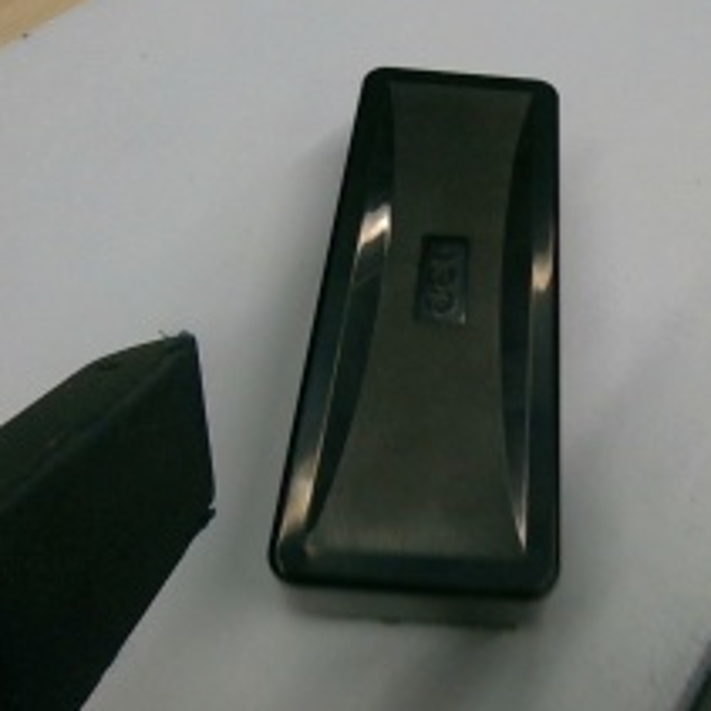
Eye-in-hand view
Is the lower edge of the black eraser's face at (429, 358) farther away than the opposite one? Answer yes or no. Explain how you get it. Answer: Normal (right, down, forward): x=-0.11, y=-0.45, z=-0.89
Result: no
